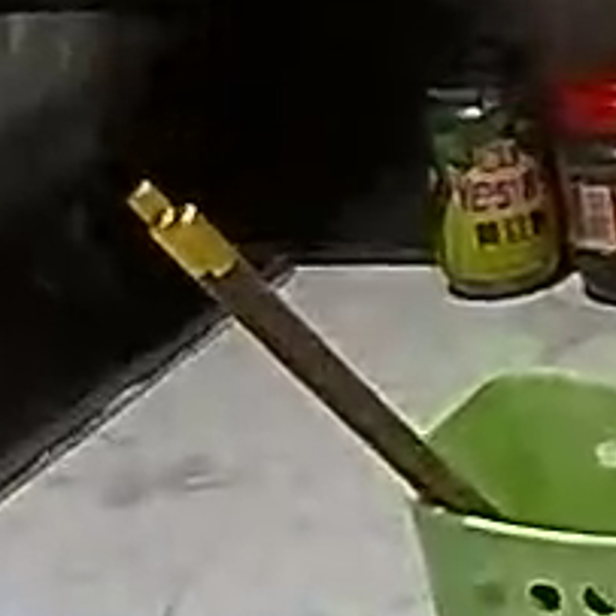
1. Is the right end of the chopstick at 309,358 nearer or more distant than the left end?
more distant
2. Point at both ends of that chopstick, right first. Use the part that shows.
490,528 and 134,183
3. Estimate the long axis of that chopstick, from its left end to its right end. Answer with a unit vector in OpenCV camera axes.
(0.63, 0.60, 0.49)
